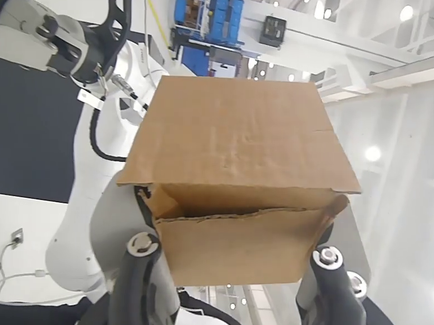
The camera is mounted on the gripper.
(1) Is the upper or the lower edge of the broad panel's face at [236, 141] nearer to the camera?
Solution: the lower edge
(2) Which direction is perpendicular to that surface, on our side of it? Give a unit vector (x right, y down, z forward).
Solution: x=-0.02, y=-0.72, z=-0.70
